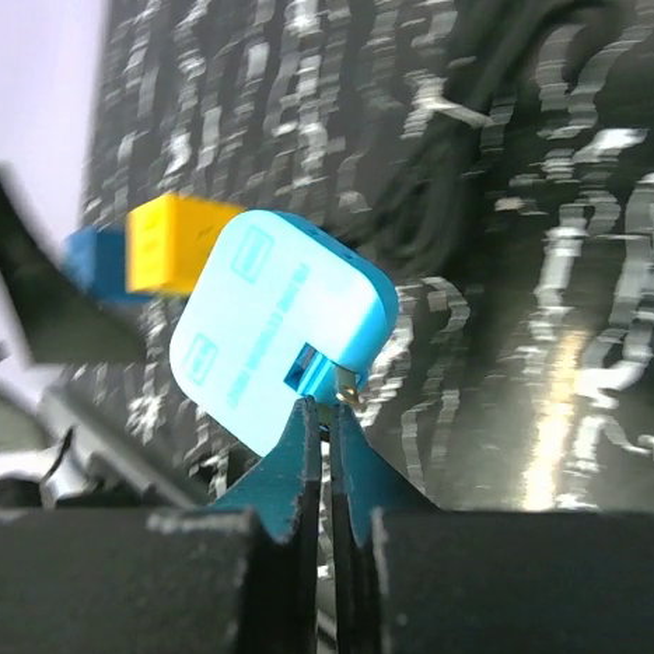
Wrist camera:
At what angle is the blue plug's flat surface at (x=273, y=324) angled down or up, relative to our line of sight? down by 10°
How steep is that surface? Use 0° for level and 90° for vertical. 28°
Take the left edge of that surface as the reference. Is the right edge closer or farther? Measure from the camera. closer
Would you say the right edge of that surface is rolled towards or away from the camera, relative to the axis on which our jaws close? towards the camera
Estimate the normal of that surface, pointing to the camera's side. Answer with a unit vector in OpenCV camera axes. x=-0.35, y=0.16, z=-0.92
